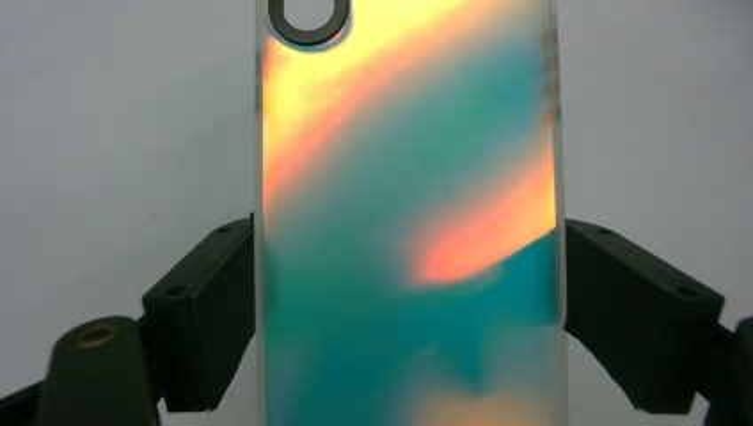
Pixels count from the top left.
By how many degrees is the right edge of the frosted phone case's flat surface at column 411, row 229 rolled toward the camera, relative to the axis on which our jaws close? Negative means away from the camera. -3
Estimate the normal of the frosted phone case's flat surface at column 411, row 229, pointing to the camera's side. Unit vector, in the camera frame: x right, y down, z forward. [0.05, -0.03, -1.00]
